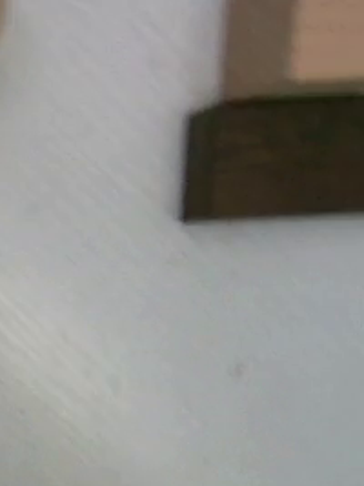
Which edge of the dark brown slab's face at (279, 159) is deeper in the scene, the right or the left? right
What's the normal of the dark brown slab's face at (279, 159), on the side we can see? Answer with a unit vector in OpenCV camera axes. x=0.46, y=-0.01, z=-0.89
